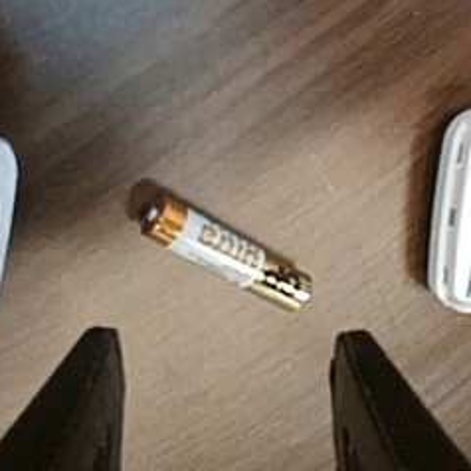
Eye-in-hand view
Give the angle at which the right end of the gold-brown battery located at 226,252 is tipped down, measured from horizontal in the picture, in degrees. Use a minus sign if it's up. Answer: 28
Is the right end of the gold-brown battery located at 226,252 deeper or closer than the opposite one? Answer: Deeper
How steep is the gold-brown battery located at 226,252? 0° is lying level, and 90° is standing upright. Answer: 2°
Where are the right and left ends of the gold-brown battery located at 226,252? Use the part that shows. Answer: 310,296 and 142,206
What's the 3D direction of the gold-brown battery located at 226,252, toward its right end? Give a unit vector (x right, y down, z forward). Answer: x=0.76, y=0.43, z=0.48
